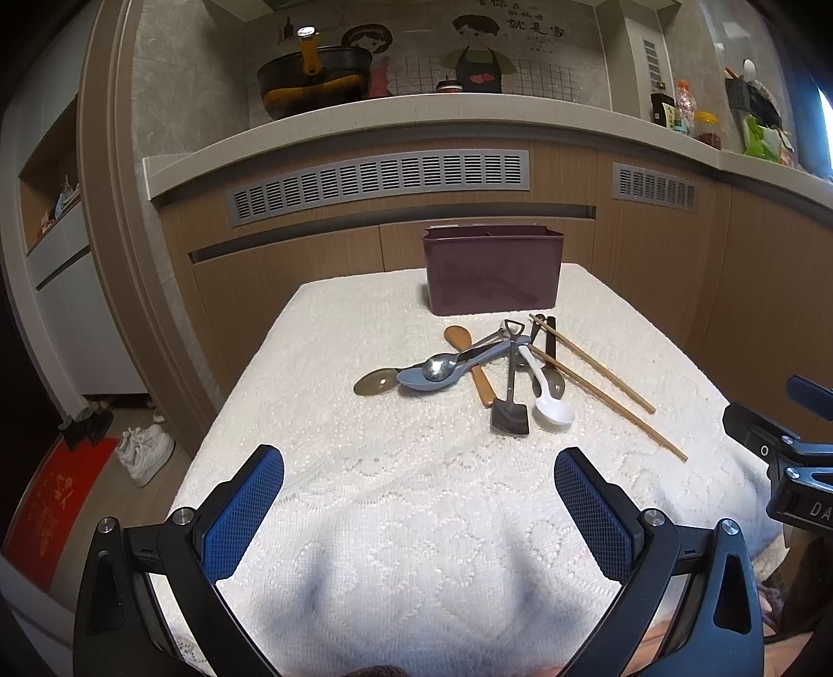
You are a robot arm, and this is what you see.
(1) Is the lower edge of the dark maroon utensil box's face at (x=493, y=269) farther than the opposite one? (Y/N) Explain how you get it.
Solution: Normal (right, down, forward): (0.03, 0.52, -0.85)
Result: Y
